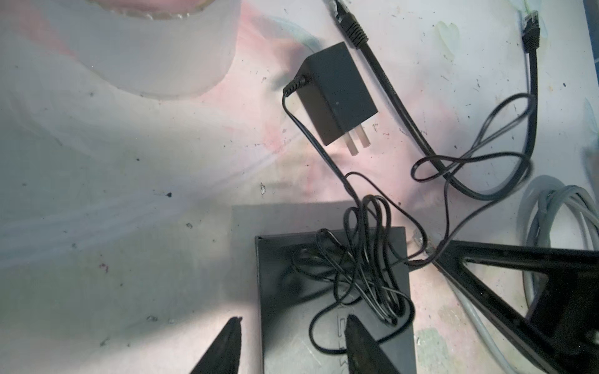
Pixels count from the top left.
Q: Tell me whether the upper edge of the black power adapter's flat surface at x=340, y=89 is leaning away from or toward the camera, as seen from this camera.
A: Away from the camera.
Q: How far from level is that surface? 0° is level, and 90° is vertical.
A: 3 deg.
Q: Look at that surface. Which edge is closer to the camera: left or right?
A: The left edge.
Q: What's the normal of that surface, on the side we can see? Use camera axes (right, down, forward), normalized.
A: x=0.34, y=-0.11, z=-0.93
